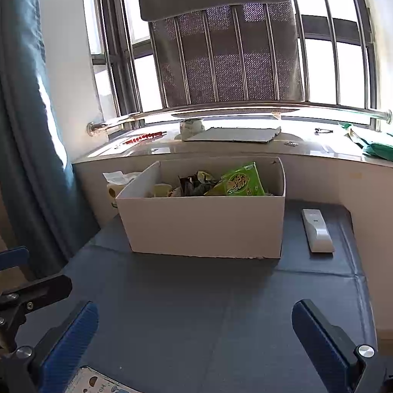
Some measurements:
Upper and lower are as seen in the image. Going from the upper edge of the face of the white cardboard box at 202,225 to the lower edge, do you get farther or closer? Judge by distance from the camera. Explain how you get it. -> Normal (right, down, forward): x=-0.21, y=0.45, z=-0.87
Result: farther
